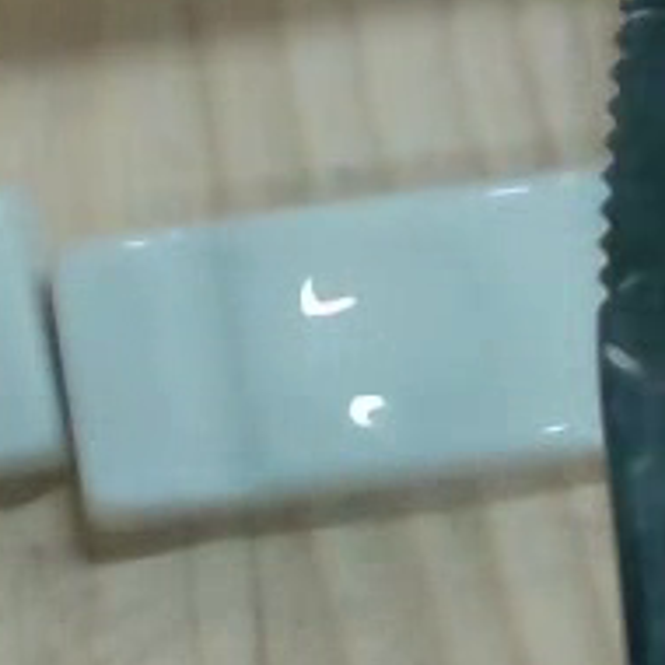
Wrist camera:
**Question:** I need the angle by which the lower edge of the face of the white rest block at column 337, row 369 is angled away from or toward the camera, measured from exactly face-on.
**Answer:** 3 degrees toward

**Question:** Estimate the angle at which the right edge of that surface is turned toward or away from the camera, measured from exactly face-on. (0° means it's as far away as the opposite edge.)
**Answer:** 1 degree toward

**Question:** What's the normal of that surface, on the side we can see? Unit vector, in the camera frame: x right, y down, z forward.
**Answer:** [-0.01, -0.07, -1.00]

